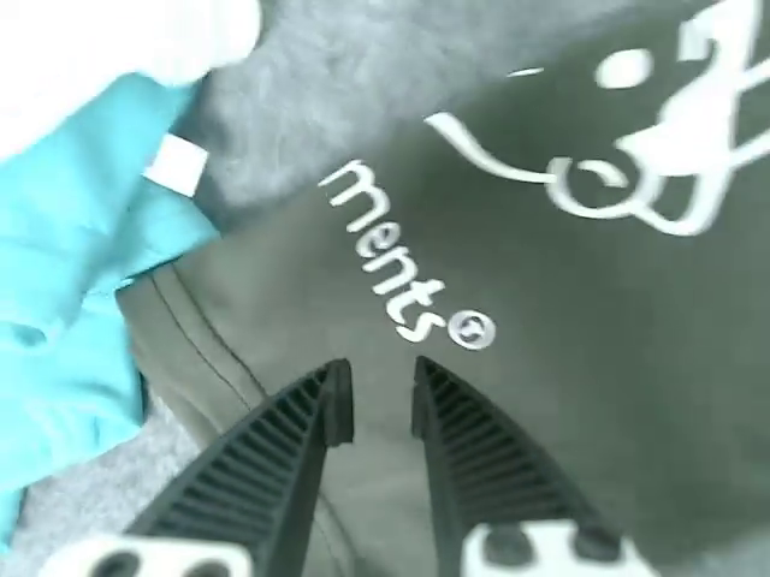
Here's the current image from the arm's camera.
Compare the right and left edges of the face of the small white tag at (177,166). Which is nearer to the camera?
Left.
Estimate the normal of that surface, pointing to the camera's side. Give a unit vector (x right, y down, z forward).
[0.56, 0.11, -0.82]
